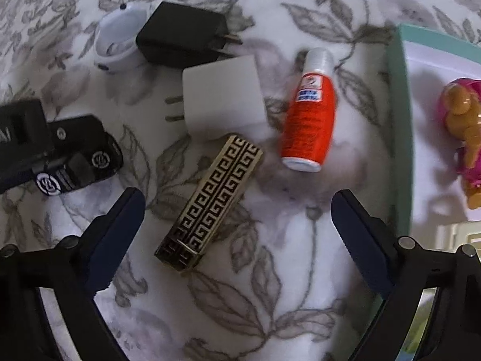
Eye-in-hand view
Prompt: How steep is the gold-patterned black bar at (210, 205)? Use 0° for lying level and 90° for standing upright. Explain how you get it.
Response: Ends: upper (249, 142); lower (171, 266)
Axis, lower to upper (right, down, forward): [0.52, -0.85, 0.07]
Up: [-0.12, -0.14, -0.98]
Result: 1 degree

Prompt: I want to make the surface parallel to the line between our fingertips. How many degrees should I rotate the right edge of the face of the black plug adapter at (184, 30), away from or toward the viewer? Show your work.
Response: Normal (right, down, forward): [-0.02, -0.09, -1.00]
Line between the fingertips: [1.00, 0.00, 0.02]
Result: turn it away from the viewer by 2 degrees

